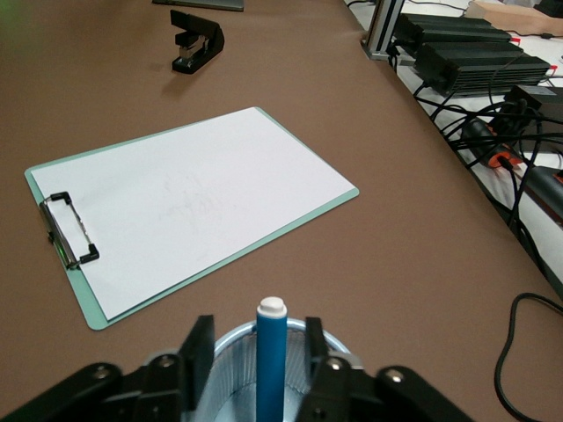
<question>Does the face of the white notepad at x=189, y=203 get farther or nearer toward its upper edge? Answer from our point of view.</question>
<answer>Farther.</answer>
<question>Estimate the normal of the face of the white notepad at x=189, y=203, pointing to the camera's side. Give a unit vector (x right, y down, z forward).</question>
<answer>[0.13, -0.69, -0.71]</answer>
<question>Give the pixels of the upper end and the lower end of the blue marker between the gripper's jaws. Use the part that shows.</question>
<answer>x=271, y=297 and x=270, y=421</answer>
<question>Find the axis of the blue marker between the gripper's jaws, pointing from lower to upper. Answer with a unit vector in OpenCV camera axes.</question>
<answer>[0.01, -1.00, -0.06]</answer>
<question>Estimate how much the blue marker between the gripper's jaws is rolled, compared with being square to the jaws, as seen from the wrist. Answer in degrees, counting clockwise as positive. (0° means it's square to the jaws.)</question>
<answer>2</answer>
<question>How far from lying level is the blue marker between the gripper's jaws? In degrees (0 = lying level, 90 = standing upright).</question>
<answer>47 degrees.</answer>
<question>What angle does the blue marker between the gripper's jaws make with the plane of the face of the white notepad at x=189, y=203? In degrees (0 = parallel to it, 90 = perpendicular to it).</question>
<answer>47 degrees.</answer>
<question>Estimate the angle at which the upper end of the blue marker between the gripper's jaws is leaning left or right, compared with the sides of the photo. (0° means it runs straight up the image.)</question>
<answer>Right by 1 degree.</answer>
